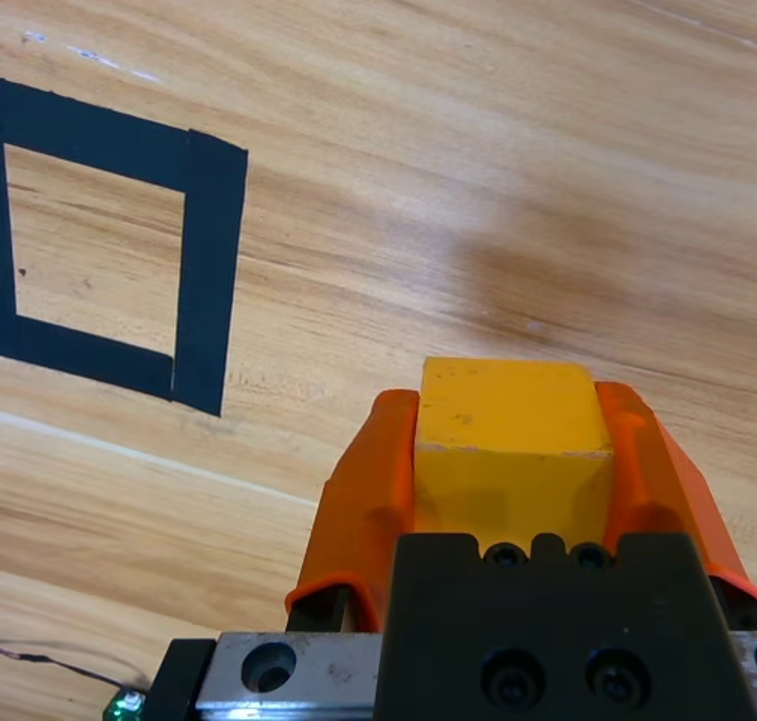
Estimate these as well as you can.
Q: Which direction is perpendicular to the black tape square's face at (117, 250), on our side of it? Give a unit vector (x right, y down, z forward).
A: x=-0.24, y=0.39, z=-0.89
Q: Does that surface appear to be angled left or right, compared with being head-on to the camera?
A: Left.
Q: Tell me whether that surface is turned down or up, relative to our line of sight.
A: Down.
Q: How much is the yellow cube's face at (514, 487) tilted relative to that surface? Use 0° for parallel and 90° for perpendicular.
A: 6 degrees.
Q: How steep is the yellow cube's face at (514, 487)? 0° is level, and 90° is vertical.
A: 6 degrees.
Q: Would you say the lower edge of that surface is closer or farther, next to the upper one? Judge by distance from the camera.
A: Farther.
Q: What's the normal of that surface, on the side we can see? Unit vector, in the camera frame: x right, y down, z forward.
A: x=-0.15, y=0.39, z=-0.91
